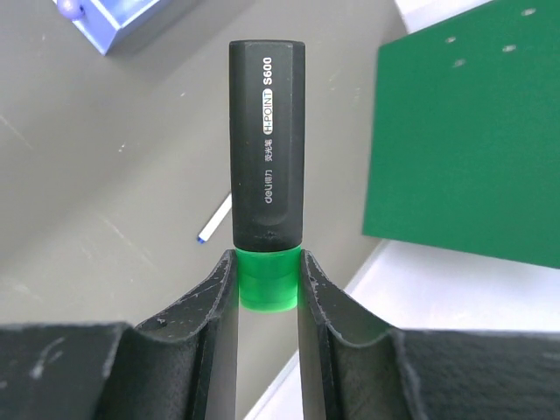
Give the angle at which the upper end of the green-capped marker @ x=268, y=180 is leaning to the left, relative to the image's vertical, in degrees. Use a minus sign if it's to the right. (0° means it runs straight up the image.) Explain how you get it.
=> Ends: upper x=272, y=40; lower x=264, y=311
Result: -2
